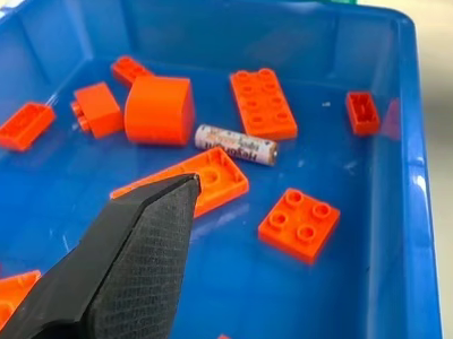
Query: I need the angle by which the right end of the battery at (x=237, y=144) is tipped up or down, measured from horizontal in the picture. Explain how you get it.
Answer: Ends: right (x=277, y=156); left (x=196, y=131)
Result: 17° down
